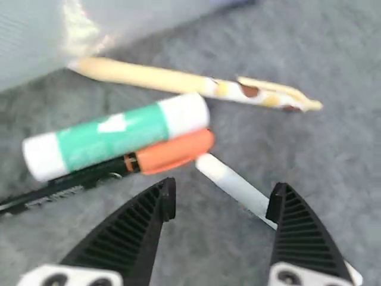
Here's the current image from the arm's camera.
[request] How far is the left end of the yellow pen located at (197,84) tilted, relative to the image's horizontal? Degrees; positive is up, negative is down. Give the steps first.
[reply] Ends: left (68,65); right (323,103)
Result: 9
